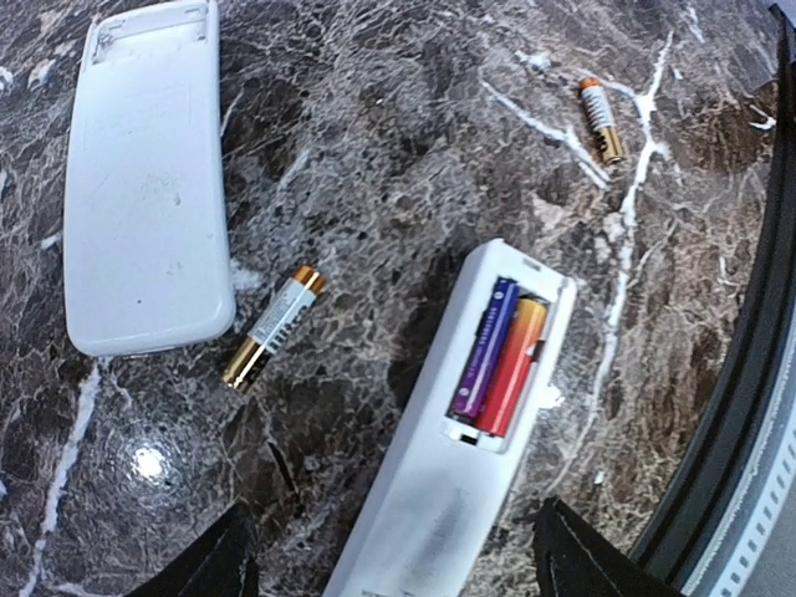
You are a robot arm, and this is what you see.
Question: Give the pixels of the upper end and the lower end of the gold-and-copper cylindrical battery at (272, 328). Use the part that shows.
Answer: (315, 270) and (230, 386)

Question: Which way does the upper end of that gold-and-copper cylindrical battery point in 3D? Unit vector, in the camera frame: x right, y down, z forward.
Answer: [0.56, -0.79, 0.23]

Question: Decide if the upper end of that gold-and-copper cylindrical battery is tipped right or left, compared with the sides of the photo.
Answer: right

